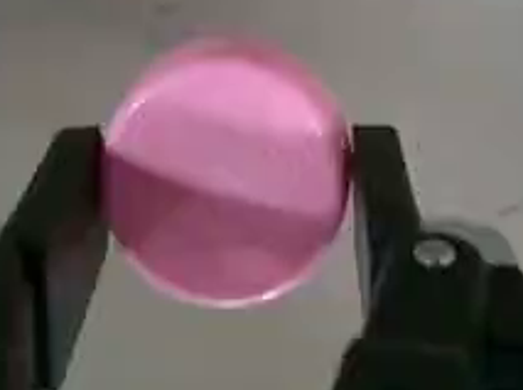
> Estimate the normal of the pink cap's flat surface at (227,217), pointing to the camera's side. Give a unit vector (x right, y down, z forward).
[-0.08, 0.38, -0.92]
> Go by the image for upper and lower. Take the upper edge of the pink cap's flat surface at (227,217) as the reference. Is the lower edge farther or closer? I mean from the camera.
Farther.
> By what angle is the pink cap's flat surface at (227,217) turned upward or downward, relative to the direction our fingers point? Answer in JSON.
{"direction": "up", "degrees": 5}
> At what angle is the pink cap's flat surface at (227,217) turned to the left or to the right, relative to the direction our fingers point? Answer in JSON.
{"direction": "left", "degrees": 3}
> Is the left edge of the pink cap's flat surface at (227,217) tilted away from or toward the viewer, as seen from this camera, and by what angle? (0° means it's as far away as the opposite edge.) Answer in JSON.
{"direction": "away", "degrees": 7}
